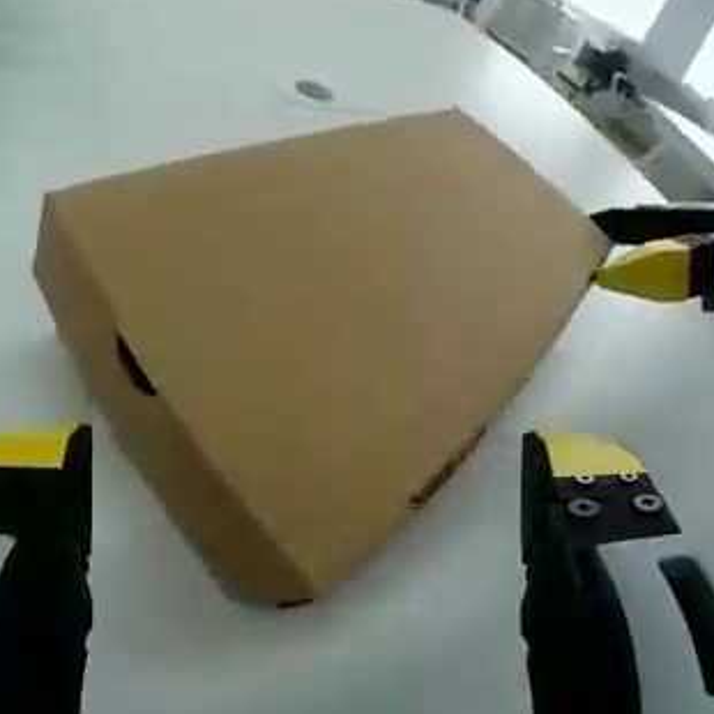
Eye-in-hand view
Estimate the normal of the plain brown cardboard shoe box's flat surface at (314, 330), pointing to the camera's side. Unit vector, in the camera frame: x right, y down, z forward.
x=0.40, y=-0.50, z=-0.76
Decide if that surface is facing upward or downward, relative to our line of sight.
up
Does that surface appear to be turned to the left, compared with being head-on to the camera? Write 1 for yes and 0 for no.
0
